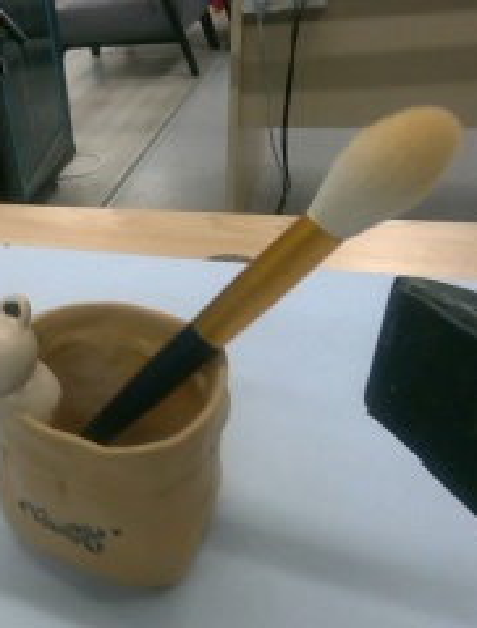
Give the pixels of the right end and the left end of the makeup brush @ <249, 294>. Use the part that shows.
<449, 115> and <87, 440>
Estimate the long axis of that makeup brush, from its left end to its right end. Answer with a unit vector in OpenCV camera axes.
(0.69, -0.64, -0.33)
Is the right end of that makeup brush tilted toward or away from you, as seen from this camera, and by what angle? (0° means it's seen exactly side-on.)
20° toward
